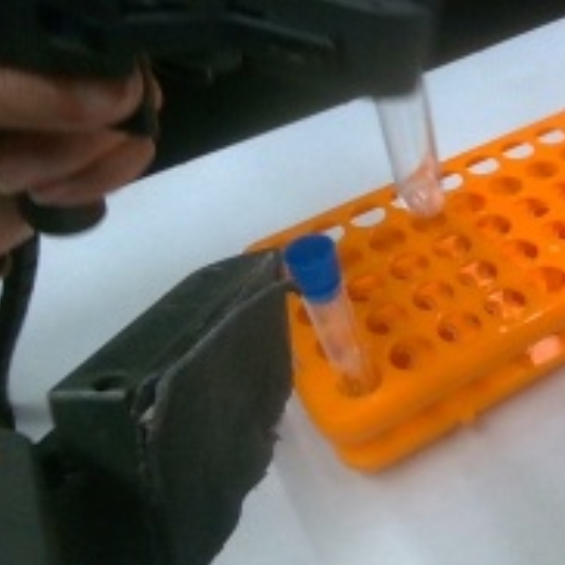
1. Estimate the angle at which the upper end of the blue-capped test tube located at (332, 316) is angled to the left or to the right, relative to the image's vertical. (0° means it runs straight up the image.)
To the left by 21°
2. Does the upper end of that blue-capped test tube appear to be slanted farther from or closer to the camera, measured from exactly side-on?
Closer to the camera
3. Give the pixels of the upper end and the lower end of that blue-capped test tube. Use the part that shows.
(302, 237) and (362, 394)
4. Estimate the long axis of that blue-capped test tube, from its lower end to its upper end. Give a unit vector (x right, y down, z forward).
x=-0.28, y=-0.65, z=-0.70
